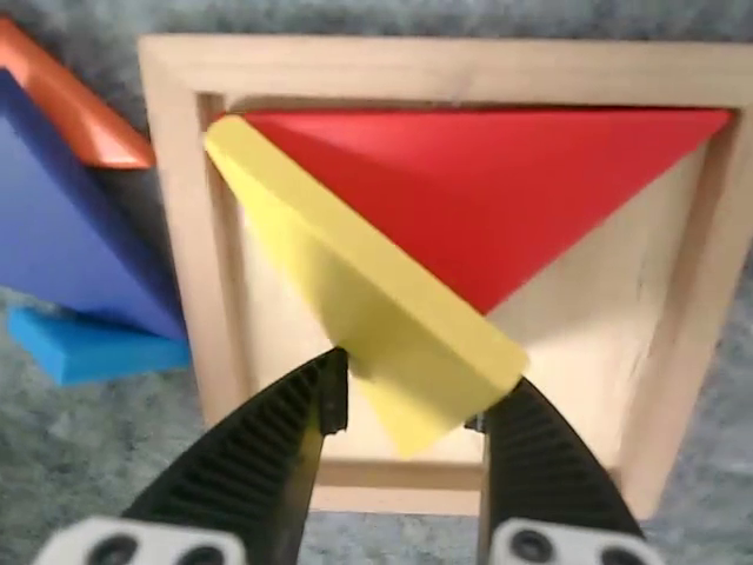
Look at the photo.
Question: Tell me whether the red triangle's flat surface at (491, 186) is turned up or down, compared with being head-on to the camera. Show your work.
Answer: Normal (right, down, forward): (-0.03, 0.51, -0.86)
Result: Down

